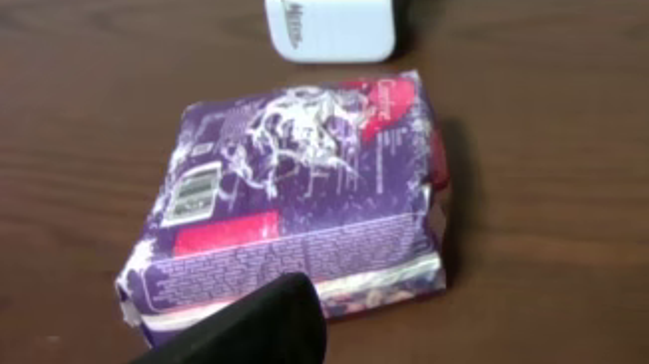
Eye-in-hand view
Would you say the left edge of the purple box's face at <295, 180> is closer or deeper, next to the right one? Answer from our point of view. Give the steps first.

Normal (right, down, forward): [-0.24, -0.74, -0.63]
Result: deeper

